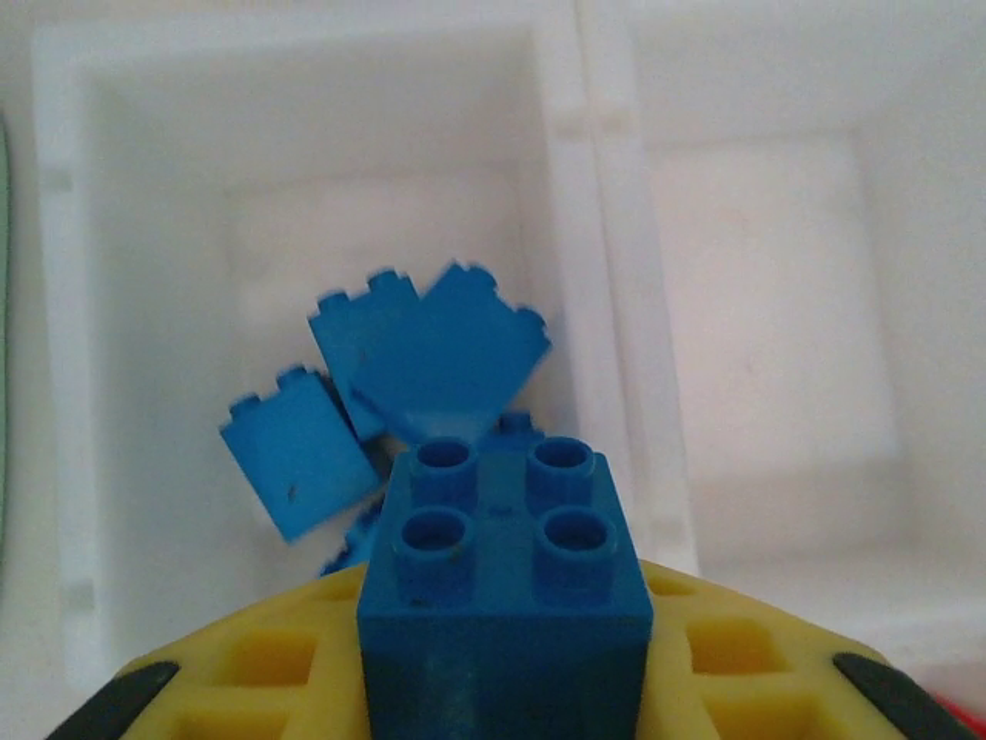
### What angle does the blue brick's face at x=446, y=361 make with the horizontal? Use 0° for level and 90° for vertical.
5°

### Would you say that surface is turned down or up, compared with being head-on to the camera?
Up

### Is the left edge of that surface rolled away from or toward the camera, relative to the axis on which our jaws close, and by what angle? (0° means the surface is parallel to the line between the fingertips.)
Away from the camera by 1°

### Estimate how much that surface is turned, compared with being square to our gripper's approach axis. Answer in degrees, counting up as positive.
33

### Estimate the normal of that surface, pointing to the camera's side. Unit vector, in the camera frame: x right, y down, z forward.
[-0.04, -0.13, -0.99]

